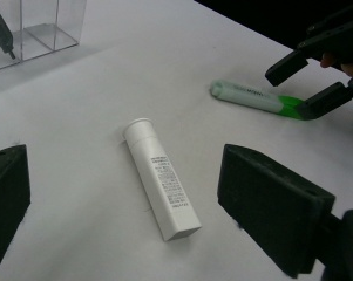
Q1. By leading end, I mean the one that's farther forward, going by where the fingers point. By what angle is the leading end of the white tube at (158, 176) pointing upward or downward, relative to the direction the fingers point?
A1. 37 degrees up

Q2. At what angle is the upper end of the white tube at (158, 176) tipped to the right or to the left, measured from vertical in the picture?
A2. 24 degrees left

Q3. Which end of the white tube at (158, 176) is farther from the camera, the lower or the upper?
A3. upper

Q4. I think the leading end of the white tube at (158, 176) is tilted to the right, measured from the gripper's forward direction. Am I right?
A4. no

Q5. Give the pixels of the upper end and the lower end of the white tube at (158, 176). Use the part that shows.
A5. (133, 121) and (184, 236)

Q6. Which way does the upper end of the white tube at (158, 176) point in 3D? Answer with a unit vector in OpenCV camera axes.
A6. (-0.41, -0.79, 0.46)

